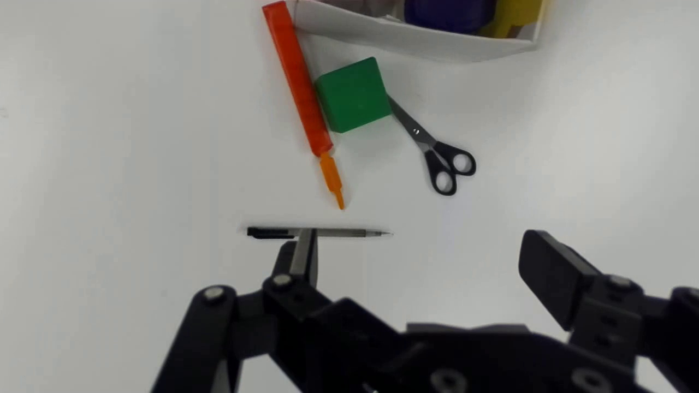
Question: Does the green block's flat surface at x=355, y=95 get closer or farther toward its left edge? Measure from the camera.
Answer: Closer

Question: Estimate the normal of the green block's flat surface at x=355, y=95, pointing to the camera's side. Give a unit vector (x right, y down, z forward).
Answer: x=0.16, y=0.22, z=-0.96

